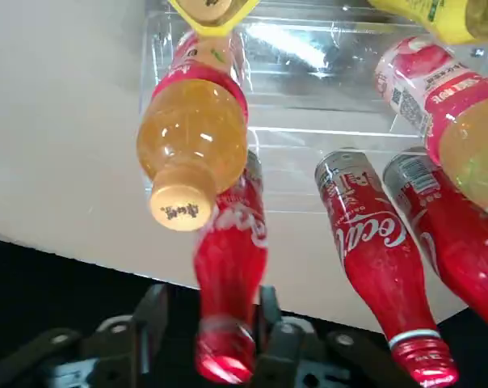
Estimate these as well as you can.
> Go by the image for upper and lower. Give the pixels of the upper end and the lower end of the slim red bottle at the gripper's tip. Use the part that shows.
(250, 152) and (214, 381)
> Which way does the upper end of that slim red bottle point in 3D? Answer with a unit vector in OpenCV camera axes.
(0.09, -0.59, 0.80)
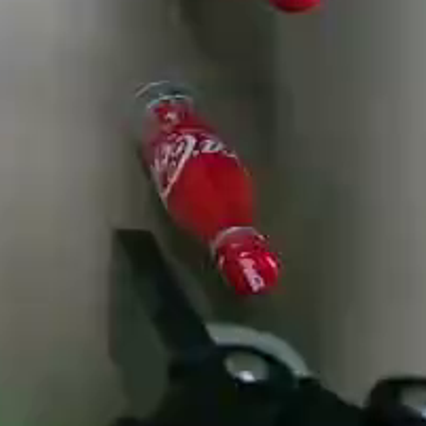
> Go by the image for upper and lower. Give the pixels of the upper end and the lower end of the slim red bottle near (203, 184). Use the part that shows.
(147, 85) and (263, 292)
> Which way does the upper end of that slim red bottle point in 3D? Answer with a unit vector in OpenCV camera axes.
(-0.31, -0.61, 0.73)
